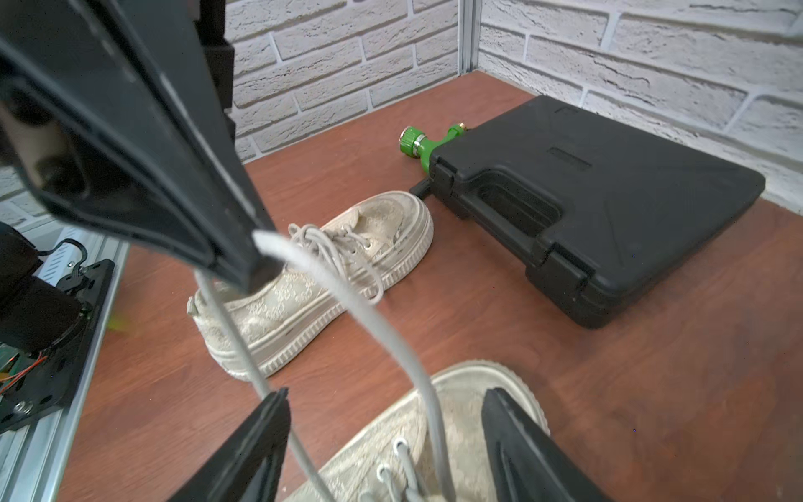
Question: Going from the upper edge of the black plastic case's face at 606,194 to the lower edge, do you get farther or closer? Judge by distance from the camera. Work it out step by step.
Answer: Normal (right, down, forward): x=-0.14, y=-0.64, z=-0.76
Result: Closer

